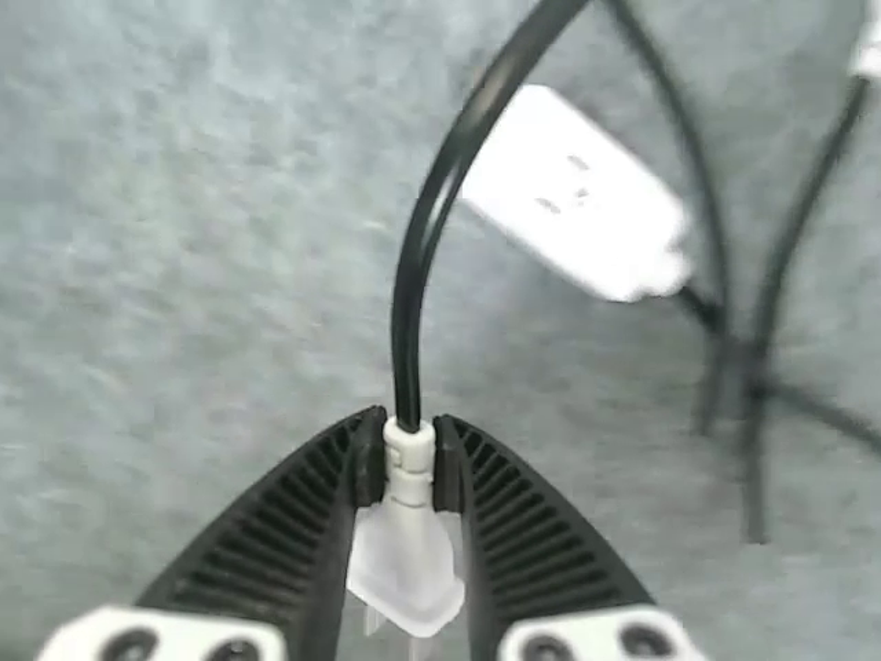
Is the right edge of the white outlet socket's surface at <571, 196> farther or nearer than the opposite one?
Farther
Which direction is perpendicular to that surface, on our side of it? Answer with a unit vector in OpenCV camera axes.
[0.11, 0.12, -0.99]
